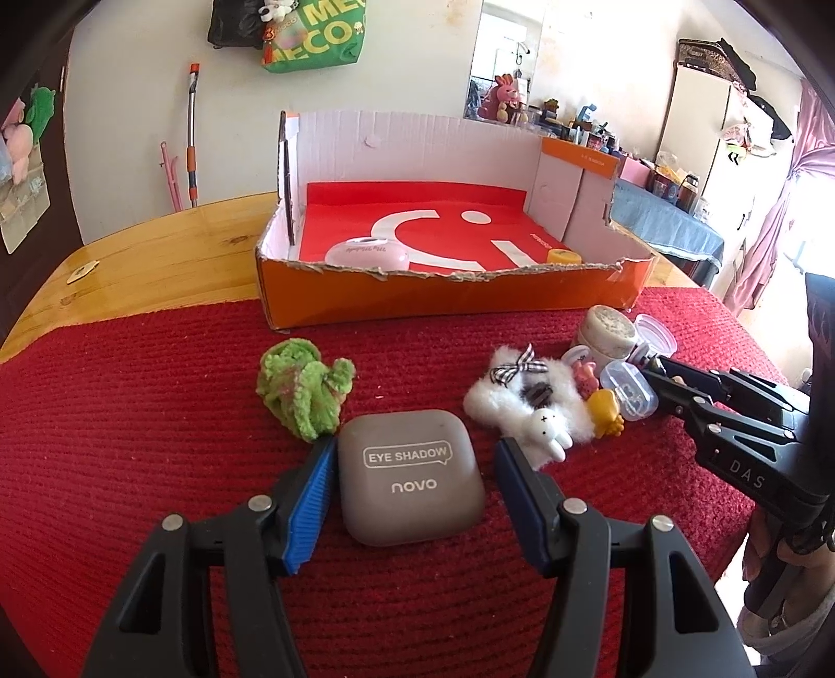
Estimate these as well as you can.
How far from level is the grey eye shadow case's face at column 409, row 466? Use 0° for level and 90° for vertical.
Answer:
2°.
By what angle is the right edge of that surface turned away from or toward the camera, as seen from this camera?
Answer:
Away by 4°.
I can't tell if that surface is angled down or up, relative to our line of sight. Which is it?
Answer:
Up.
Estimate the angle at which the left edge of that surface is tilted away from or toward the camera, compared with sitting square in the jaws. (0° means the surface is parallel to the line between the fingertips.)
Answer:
Toward by 4°.
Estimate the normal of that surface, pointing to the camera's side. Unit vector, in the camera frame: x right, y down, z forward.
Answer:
x=0.09, y=-0.71, z=-0.69
